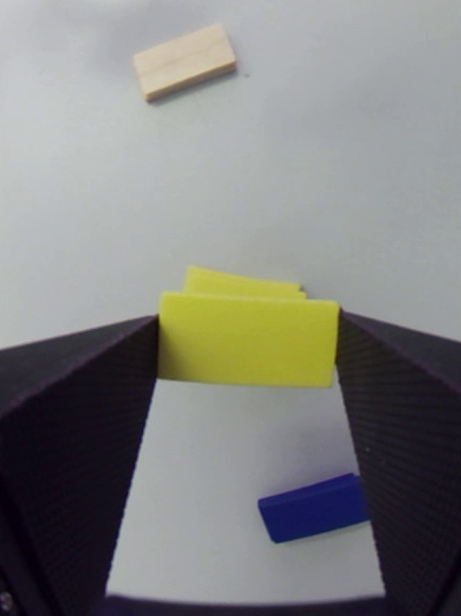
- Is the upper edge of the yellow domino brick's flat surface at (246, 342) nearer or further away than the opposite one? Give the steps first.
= Normal (right, down, forward): x=-0.03, y=0.12, z=-0.99
Result: nearer
